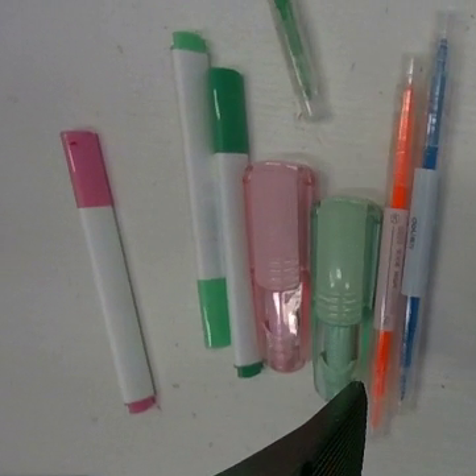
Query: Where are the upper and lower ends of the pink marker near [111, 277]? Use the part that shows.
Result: [75, 131] and [144, 411]
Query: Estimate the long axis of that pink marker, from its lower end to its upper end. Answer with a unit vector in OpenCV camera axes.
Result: [-0.15, -0.99, -0.06]
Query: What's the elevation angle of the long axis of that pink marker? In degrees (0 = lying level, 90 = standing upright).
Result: 0 degrees
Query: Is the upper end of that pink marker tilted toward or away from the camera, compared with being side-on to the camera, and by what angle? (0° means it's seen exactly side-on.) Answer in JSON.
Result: {"direction": "toward", "degrees": 6}
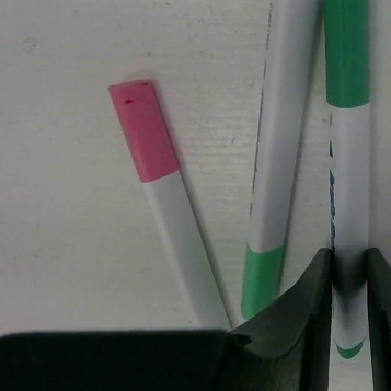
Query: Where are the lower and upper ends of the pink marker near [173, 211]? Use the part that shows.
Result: [216, 333] and [128, 82]
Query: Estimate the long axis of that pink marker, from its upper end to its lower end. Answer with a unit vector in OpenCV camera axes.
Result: [0.28, 0.91, 0.31]
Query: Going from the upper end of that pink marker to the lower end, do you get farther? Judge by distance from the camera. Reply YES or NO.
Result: YES
